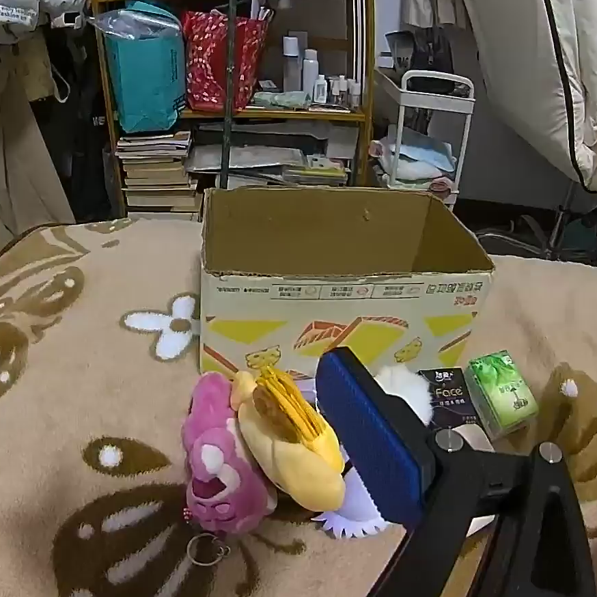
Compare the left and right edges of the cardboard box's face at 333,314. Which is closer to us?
left
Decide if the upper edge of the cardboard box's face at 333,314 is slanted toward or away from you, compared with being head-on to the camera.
toward
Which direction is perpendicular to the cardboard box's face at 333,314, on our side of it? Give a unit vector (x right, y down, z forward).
[0.14, 0.65, -0.75]
